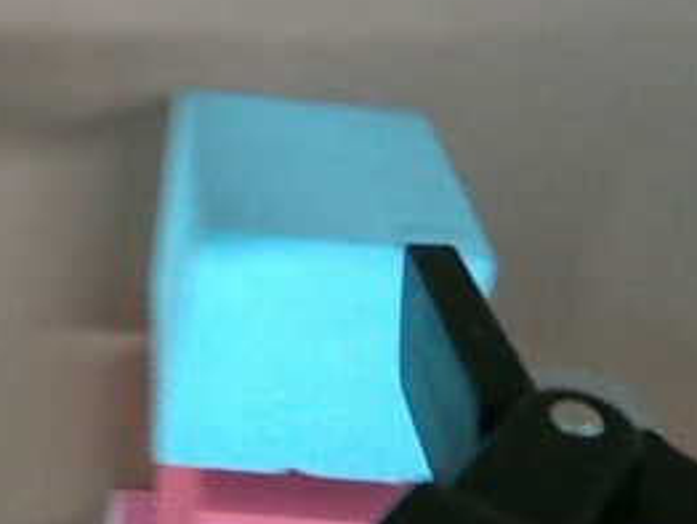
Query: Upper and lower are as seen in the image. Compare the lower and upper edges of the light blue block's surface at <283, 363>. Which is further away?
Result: lower
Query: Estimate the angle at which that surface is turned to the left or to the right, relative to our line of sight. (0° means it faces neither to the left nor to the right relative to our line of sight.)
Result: 6 deg right
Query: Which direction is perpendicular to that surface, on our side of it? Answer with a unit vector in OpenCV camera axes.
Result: [0.13, 0.61, -0.78]
